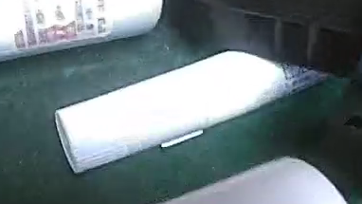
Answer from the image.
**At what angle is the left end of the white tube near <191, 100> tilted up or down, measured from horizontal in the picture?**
down by 18 deg

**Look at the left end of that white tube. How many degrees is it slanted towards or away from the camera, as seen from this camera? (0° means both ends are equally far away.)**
towards by 13 deg

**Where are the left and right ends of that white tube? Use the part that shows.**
<60, 142> and <321, 56>

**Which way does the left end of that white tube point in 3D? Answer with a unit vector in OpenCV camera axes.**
(-0.93, 0.30, -0.20)

